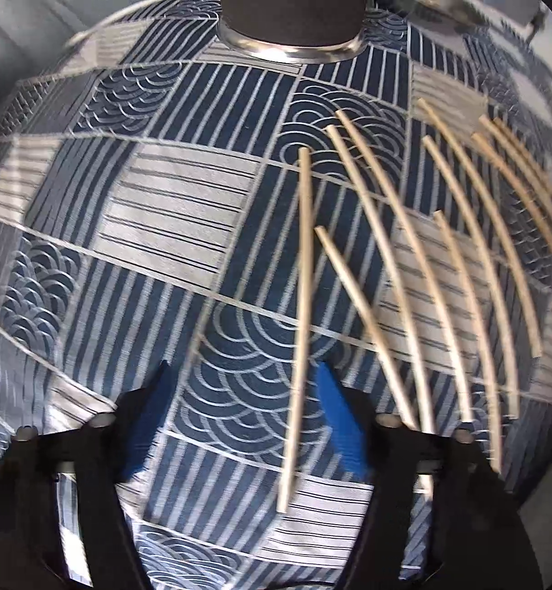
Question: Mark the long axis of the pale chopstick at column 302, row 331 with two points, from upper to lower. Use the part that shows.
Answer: column 304, row 147 and column 281, row 512

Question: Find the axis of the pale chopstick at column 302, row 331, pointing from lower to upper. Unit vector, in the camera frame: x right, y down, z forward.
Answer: x=0.05, y=-1.00, z=0.08

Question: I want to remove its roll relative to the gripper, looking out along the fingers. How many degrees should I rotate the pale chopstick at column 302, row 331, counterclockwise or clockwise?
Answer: turn it counterclockwise by 3 degrees

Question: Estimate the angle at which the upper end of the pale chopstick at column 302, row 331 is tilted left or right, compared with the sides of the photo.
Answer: right by 4 degrees

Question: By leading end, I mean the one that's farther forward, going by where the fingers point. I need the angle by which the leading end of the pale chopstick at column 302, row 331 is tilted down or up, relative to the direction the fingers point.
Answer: up by 71 degrees

